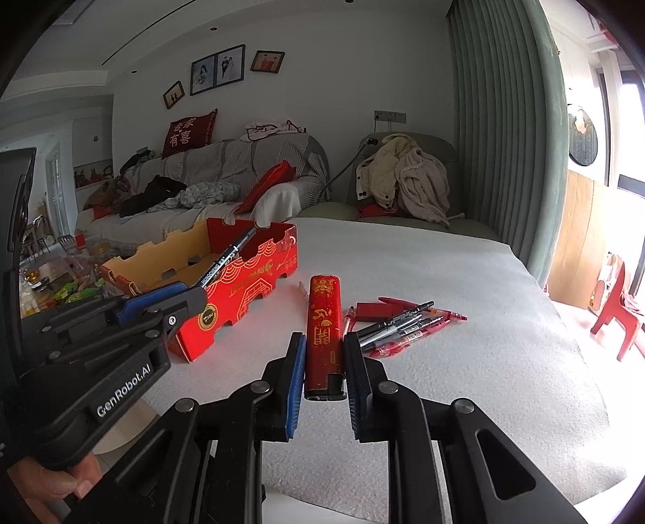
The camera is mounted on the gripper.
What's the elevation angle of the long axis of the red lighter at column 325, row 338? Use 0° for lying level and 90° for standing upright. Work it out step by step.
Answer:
Ends: upper column 326, row 275; lower column 323, row 400
Axis, lower to upper (right, down, forward): [0.03, -0.61, 0.79]
Up: [-0.01, -0.91, -0.41]
Result: 13°
